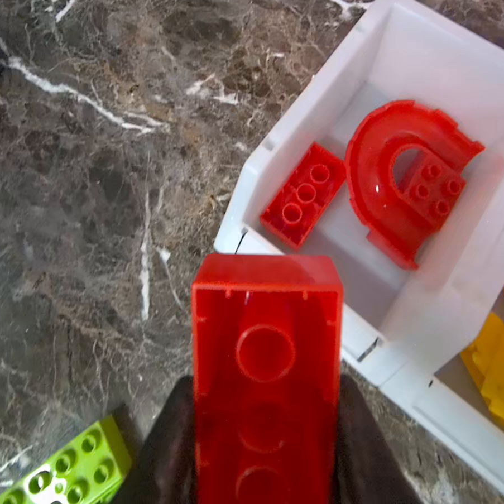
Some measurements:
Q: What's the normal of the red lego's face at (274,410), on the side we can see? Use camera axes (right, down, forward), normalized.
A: x=-0.04, y=0.15, z=-0.99
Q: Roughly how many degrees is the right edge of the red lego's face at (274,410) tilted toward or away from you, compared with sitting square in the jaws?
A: Toward by 2°.
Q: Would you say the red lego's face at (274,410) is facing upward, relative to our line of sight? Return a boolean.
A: False
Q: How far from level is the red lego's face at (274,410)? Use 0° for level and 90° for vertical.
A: 19°.
